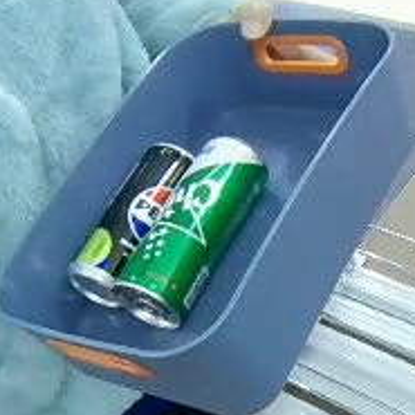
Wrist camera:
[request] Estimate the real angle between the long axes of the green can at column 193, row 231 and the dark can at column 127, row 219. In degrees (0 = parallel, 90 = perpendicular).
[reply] 2 degrees.
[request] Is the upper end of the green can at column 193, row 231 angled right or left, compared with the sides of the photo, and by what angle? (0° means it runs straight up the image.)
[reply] 30 degrees right.
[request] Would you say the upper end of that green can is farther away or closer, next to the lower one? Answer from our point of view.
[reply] Farther away.
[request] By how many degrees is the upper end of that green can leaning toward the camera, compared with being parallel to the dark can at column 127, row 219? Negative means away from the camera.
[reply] 0
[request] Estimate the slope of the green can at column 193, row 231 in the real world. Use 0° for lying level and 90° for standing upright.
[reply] 3 degrees.
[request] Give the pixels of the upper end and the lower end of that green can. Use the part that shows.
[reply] column 246, row 143 and column 143, row 320
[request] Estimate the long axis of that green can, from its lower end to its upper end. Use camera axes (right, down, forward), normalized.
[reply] (0.45, -0.79, 0.41)
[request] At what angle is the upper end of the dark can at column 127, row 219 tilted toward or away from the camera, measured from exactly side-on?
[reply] 21 degrees away from the camera.
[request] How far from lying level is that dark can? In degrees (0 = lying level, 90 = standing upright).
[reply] 2 degrees.
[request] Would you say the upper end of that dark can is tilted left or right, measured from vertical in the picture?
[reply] Right.
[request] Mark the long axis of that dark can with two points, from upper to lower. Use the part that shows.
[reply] column 177, row 146 and column 80, row 293
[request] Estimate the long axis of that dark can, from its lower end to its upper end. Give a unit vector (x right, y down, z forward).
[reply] (0.48, -0.77, 0.41)
